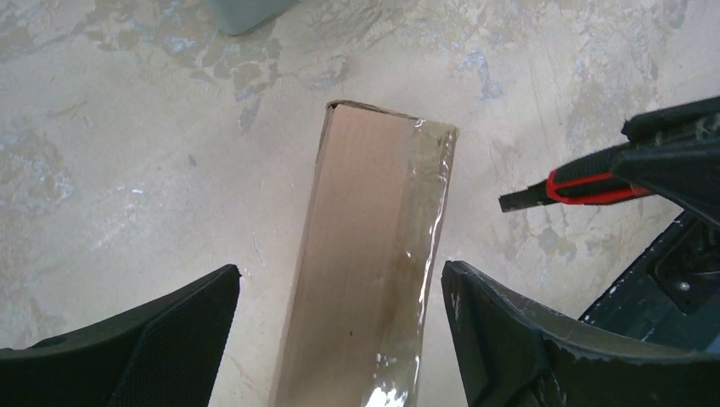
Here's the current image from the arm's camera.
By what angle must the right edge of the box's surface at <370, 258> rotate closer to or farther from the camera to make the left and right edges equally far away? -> turn it 9 deg closer to the camera
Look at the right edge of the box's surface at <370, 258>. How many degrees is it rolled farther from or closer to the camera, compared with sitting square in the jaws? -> 7 deg farther
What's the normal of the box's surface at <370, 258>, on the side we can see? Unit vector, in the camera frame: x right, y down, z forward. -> x=0.12, y=-0.06, z=-0.99
